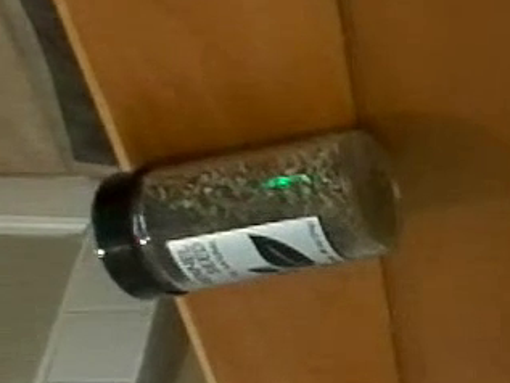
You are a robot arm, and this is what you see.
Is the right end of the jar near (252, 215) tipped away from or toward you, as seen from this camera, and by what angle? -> 23° toward me
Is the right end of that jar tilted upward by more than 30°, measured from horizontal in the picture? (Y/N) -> N
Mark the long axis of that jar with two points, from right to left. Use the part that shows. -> (393, 181) and (97, 252)
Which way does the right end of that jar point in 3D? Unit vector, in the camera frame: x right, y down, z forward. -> [0.89, -0.25, -0.38]
